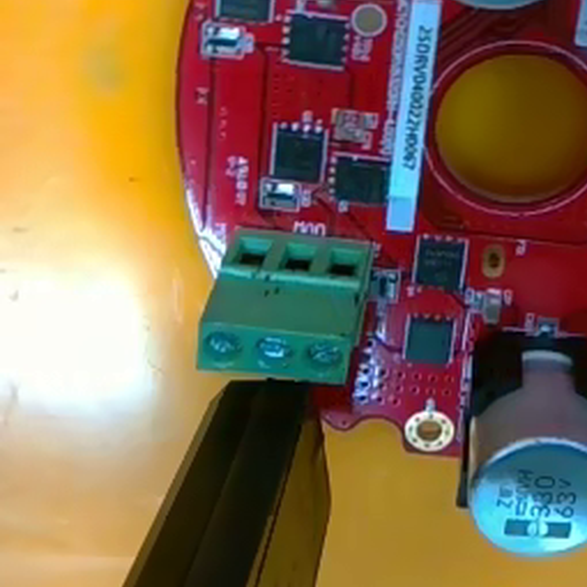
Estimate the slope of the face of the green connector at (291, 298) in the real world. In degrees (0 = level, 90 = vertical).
78 degrees.
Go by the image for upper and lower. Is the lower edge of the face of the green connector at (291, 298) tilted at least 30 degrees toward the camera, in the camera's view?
Yes.
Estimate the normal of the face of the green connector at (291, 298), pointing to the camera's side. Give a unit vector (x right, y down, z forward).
x=0.01, y=-0.65, z=-0.76
